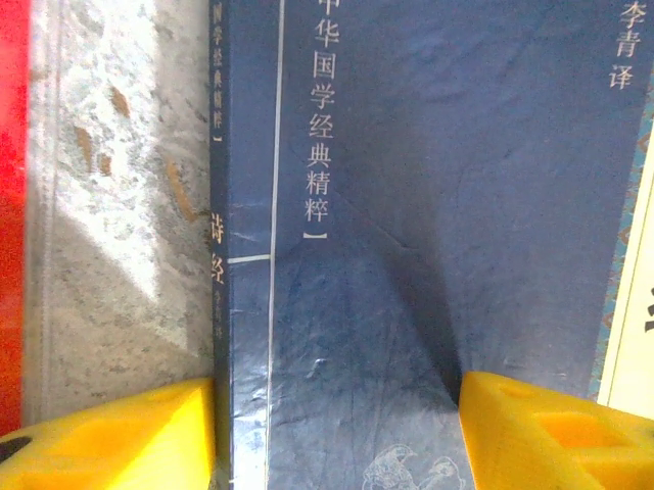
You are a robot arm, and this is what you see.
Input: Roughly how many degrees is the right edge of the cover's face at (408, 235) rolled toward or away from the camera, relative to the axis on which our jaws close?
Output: away by 16°
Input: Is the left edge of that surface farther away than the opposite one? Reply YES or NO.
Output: NO
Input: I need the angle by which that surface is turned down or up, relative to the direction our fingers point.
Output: up by 12°
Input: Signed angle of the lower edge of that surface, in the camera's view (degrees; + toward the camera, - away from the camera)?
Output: -13
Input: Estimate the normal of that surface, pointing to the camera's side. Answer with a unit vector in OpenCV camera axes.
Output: (0.25, 0.22, -0.94)
